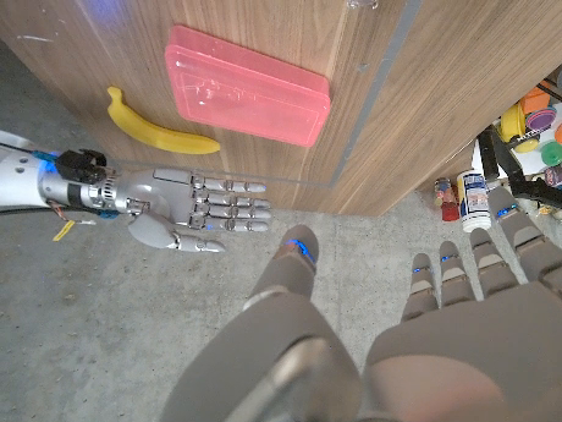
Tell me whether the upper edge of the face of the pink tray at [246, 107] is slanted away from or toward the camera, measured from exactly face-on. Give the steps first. Normal (right, down, forward): x=-0.07, y=0.93, z=-0.36
Result: toward the camera
